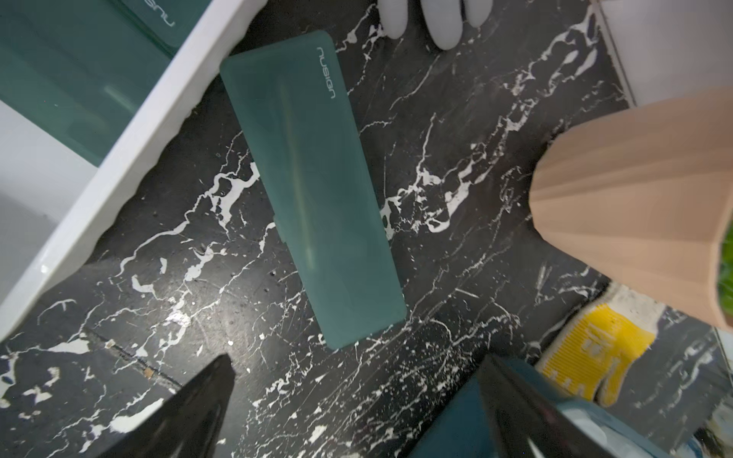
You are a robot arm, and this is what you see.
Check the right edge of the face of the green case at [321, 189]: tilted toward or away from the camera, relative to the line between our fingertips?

Away

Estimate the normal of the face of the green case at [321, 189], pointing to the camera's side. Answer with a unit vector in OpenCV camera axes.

[0.22, 0.25, -0.94]

